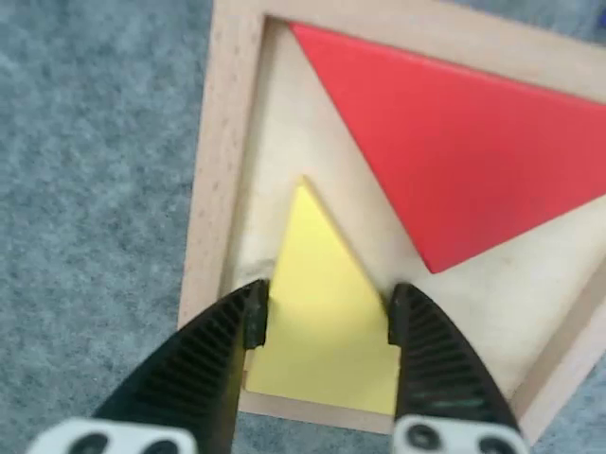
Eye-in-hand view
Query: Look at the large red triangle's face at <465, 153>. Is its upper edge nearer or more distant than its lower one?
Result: nearer
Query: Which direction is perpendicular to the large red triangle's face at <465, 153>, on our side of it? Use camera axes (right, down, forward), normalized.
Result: (-0.07, 0.44, -0.89)
